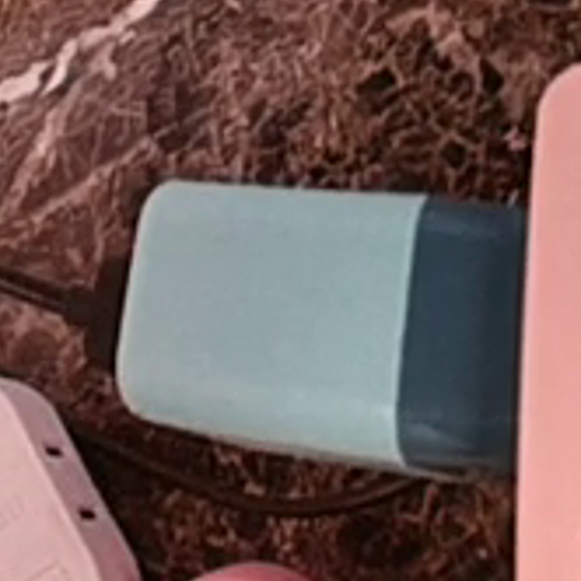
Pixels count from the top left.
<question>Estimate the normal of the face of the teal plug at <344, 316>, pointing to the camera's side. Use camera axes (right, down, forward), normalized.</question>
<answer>(-0.38, -0.22, -0.90)</answer>
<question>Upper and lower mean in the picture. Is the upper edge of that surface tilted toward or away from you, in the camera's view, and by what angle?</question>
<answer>12 degrees away from me</answer>
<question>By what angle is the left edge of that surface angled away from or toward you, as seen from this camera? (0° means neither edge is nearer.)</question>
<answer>20 degrees away from me</answer>
